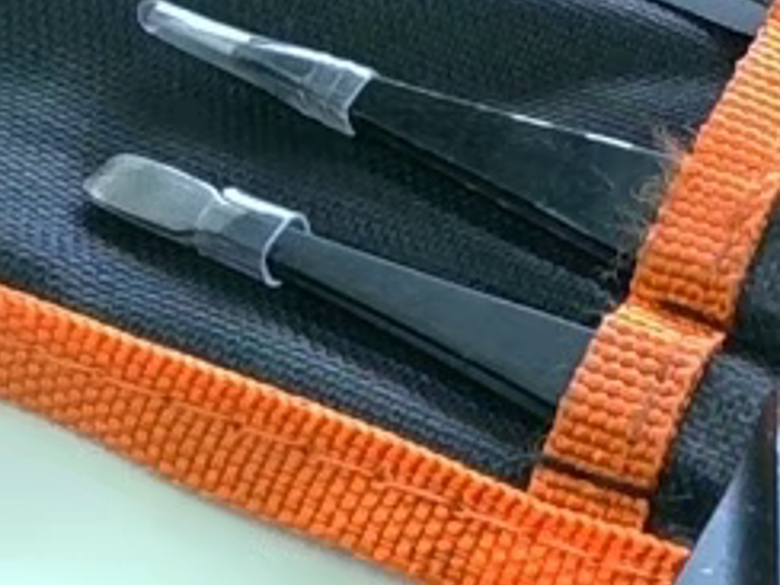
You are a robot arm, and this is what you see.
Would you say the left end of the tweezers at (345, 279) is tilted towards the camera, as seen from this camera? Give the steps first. Ends: left (92, 171); right (573, 377)
Axis, right to left (right, down, forward): x=-0.85, y=-0.38, z=0.37
Result: no
